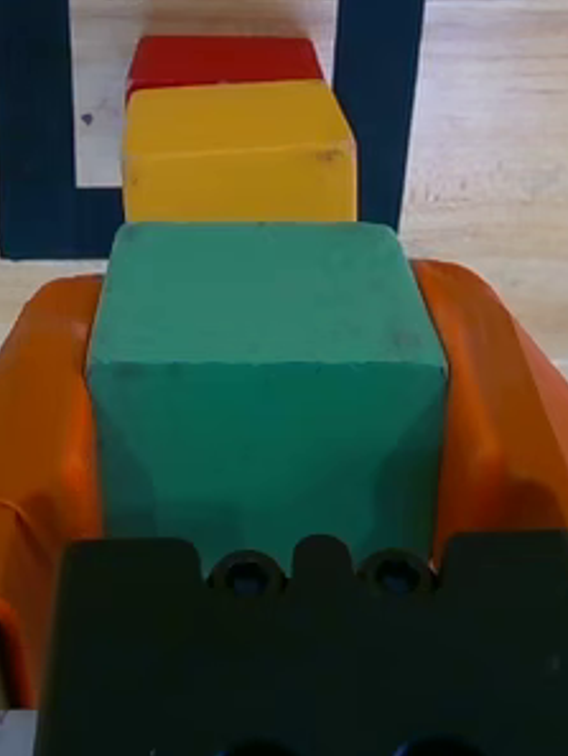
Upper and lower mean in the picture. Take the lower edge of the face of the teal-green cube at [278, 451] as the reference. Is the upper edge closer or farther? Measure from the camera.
closer

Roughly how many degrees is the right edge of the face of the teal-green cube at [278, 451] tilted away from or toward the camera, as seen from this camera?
4° away from the camera

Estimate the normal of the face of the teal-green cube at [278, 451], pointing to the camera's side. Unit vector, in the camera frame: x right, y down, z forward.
[0.06, 0.49, -0.87]

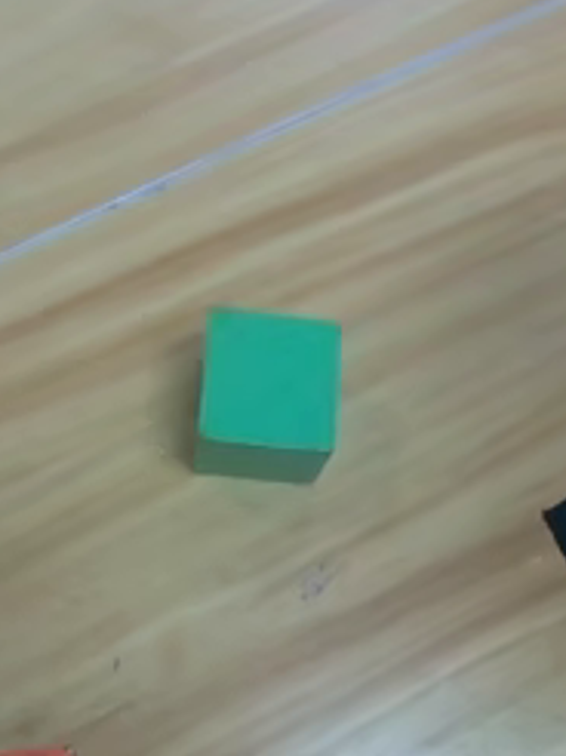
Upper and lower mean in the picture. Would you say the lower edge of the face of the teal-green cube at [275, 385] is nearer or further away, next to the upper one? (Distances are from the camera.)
nearer

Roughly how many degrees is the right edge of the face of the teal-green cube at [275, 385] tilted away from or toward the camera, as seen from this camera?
7° away from the camera

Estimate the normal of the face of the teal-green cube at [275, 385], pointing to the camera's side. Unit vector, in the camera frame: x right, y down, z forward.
[0.11, -0.32, -0.94]

